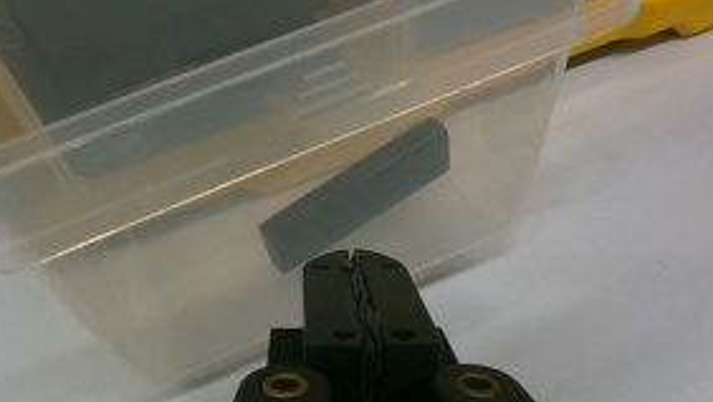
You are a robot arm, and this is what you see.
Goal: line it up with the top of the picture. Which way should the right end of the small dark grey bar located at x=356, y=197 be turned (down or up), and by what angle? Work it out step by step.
Ends: right x=450, y=138; left x=268, y=253
Result: Turn it 32 degrees down
